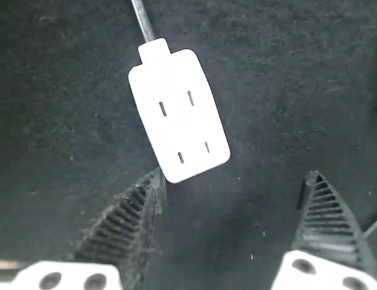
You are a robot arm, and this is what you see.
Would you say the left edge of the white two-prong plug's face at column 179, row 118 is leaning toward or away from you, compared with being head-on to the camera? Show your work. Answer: Normal (right, down, forward): (0.18, 0.16, -0.97)
Result: Toward.
